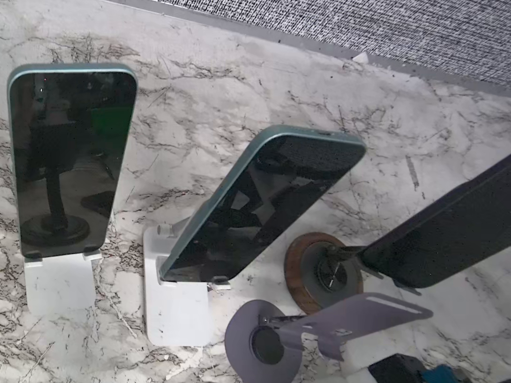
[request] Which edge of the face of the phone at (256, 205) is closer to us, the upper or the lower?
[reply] Upper
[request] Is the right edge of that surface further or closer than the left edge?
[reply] Further
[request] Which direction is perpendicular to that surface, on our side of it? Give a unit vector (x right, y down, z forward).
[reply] [0.40, 0.72, -0.56]
